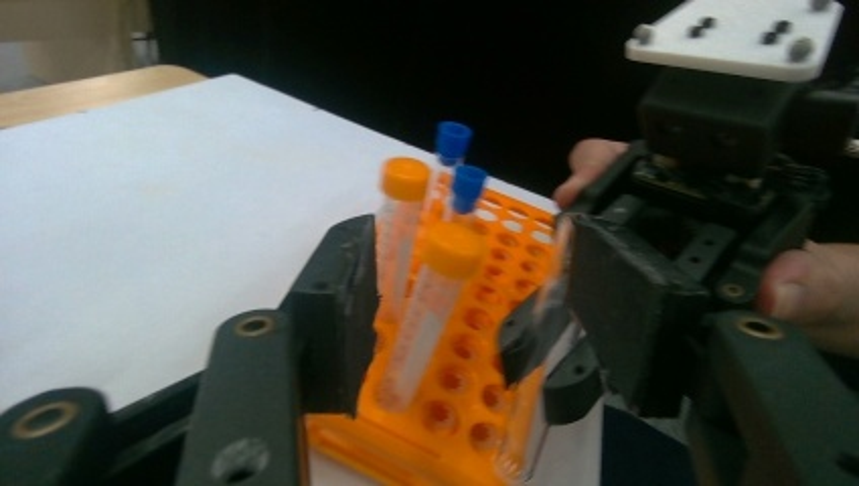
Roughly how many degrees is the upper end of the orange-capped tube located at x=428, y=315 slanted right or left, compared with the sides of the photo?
22° right
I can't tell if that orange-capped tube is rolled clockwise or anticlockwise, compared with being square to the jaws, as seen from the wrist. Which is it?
clockwise
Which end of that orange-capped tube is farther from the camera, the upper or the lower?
lower
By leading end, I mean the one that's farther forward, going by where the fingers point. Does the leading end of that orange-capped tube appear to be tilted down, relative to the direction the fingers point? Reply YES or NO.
YES
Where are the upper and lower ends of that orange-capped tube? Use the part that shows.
x=464, y=226 and x=389, y=410
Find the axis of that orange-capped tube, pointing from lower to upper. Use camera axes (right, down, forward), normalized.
x=0.29, y=-0.80, z=-0.52
